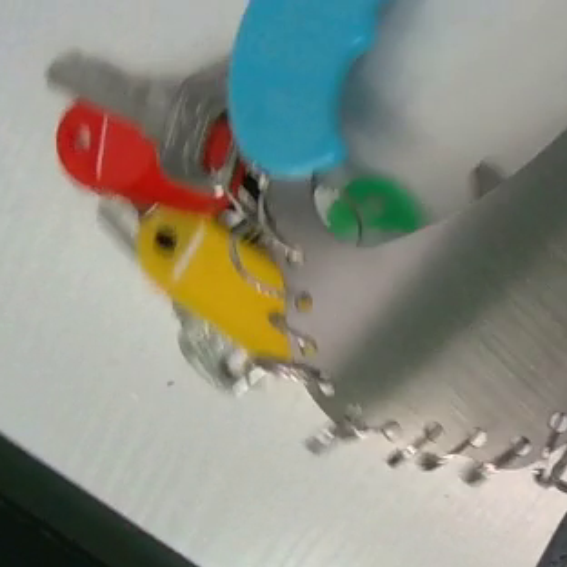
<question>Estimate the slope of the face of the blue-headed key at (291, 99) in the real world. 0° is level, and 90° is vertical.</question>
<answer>11°</answer>
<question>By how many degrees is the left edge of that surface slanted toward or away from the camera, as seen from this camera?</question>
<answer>Away by 15°</answer>
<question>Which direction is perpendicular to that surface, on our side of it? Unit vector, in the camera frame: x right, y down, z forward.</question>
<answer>x=-0.28, y=0.10, z=-0.96</answer>
